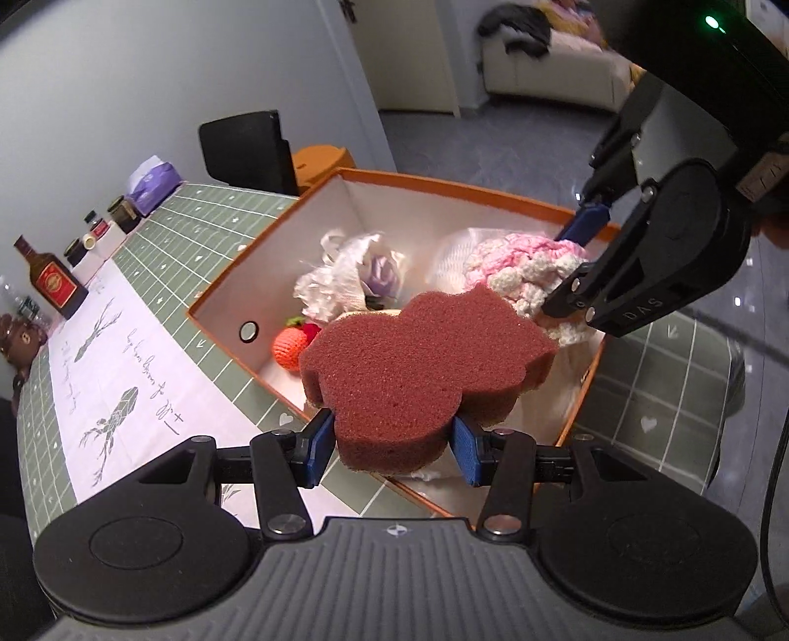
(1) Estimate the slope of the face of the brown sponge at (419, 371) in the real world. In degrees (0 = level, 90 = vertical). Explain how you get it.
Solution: Normal (right, down, forward): (0.04, -0.73, -0.68)
Up: (-0.27, -0.58, -0.77)
Result: 21 degrees.
